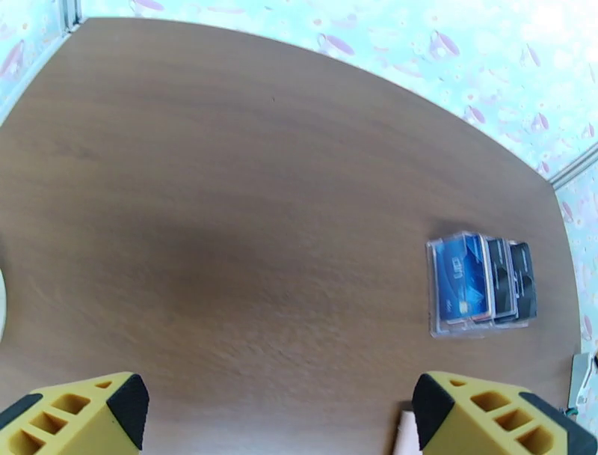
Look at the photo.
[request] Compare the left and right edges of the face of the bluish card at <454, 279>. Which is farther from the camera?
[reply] the left edge
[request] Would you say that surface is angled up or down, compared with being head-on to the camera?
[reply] up
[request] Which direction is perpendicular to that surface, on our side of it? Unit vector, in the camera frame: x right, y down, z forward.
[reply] (-0.78, -0.28, -0.56)
